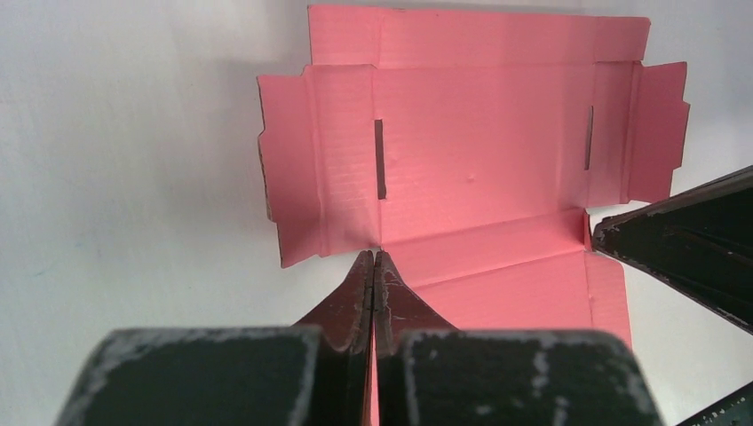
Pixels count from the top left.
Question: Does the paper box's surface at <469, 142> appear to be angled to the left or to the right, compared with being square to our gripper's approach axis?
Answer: To the right

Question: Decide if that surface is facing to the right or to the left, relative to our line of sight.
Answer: To the right

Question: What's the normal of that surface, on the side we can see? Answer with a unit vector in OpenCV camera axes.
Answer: x=0.31, y=0.18, z=-0.93

